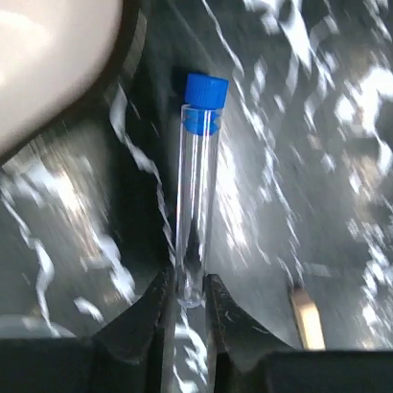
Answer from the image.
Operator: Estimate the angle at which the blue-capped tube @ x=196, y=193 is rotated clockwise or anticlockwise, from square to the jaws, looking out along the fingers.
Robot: 3 degrees clockwise
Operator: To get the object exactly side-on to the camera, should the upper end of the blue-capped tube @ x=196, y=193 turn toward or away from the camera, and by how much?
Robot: turn it 27 degrees away from the camera
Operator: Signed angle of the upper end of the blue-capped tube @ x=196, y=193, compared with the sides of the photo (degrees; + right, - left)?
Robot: 4
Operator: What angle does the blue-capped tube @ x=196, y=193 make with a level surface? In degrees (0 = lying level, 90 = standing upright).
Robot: 6 degrees
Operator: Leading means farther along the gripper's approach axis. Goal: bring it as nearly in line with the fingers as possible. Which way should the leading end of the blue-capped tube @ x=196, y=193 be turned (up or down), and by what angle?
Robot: turn it 71 degrees down
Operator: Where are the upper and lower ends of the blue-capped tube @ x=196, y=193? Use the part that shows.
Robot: x=204, y=75 and x=188, y=305
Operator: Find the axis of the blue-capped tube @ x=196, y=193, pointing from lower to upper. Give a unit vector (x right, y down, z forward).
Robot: x=0.06, y=-0.91, z=-0.42
